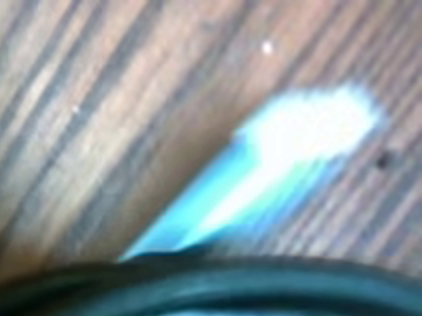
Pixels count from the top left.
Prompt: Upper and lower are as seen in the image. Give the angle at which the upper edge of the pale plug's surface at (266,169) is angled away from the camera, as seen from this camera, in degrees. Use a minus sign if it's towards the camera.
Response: 1

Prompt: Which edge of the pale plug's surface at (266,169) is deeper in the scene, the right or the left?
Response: Right.

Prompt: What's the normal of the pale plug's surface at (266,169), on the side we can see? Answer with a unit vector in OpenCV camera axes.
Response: [0.52, -0.04, -0.85]

